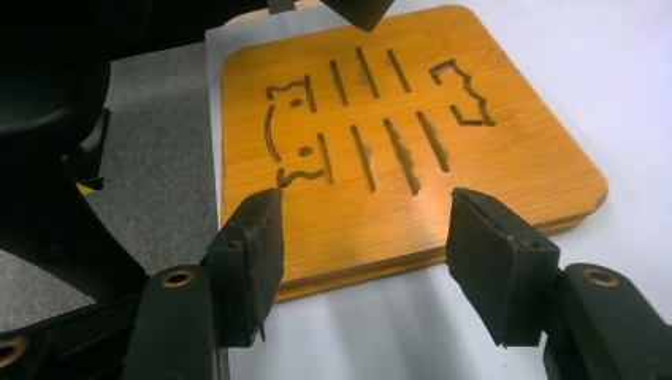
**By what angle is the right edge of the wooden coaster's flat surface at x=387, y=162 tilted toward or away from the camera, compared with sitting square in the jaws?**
8 deg toward the camera.

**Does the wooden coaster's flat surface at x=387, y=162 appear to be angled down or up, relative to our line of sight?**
Up.

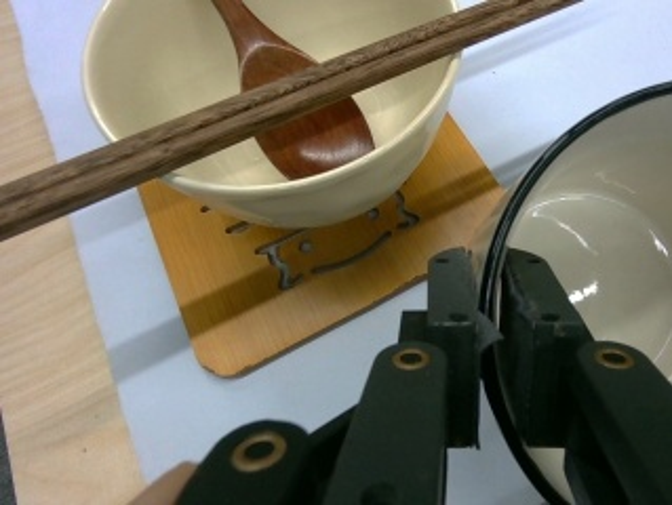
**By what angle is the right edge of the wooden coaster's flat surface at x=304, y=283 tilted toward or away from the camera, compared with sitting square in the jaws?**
0 deg.

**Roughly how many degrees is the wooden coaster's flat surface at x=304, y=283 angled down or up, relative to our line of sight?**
19 deg up.

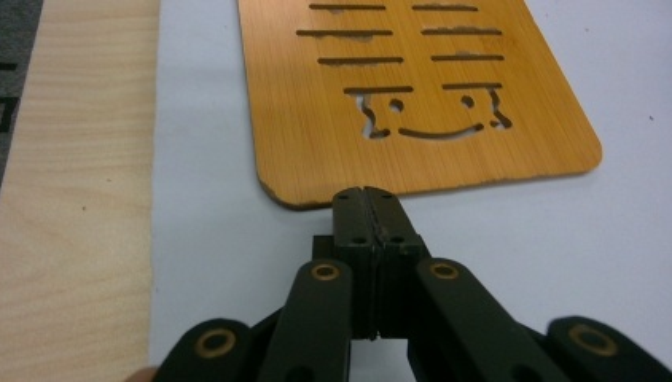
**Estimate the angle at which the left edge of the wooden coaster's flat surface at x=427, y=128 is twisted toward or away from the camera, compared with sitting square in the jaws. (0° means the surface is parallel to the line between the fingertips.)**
9 deg toward the camera.

